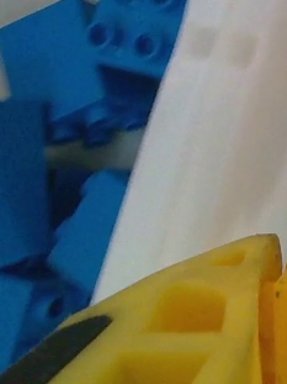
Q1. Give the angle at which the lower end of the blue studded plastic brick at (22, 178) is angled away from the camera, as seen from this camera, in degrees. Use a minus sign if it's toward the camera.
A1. 3

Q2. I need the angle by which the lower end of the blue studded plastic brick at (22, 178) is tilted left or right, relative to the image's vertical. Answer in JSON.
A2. {"direction": "right", "degrees": 1}

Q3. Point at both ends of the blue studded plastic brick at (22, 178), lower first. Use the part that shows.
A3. (24, 261) and (20, 99)

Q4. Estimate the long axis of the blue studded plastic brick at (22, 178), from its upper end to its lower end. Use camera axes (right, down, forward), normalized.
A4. [0.09, 0.99, 0.10]

